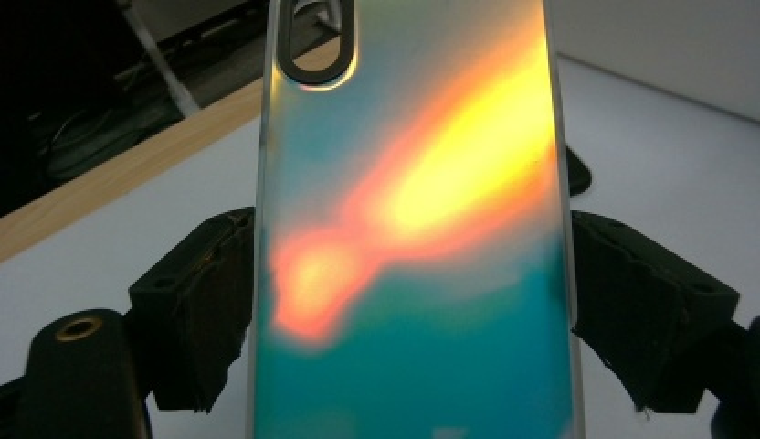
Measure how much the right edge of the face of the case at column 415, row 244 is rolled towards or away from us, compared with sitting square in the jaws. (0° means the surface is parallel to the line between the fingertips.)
2 deg towards us.
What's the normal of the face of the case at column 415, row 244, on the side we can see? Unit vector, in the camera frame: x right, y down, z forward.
[-0.02, -0.12, -0.99]
